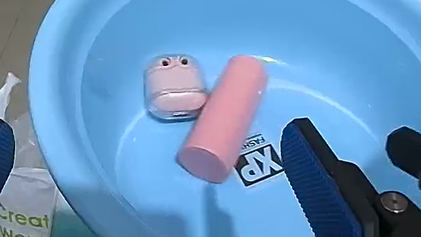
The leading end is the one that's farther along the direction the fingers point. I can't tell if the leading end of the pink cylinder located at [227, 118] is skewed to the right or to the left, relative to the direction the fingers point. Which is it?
Right.
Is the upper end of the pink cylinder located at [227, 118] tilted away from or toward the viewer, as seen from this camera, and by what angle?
Away by 40 degrees.
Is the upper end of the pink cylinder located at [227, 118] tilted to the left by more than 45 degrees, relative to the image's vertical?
No.
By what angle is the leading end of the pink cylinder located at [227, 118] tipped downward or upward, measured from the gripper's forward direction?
Up by 22 degrees.
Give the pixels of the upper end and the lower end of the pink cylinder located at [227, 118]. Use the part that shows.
[251, 56] and [200, 178]
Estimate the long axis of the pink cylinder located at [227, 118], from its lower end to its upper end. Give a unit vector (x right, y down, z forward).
[0.32, -0.72, 0.62]
